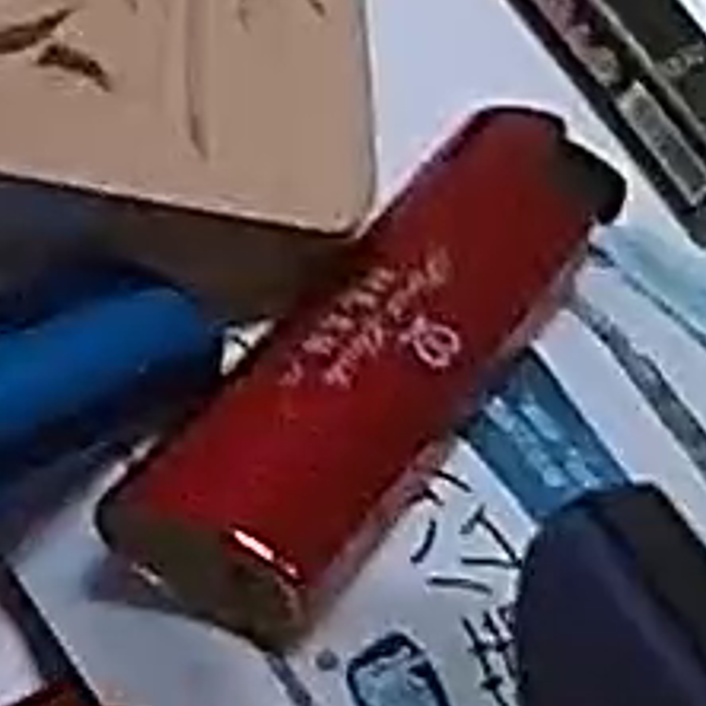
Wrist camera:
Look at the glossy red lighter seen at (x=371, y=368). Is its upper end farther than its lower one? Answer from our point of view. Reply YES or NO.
YES

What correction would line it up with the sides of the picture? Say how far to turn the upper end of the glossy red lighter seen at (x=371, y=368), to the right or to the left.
Turn it 39 deg left

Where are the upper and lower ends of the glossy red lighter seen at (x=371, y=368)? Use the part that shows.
(x=559, y=127) and (x=173, y=601)

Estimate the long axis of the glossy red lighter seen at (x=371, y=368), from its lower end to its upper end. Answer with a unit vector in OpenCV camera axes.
[0.47, -0.56, 0.68]

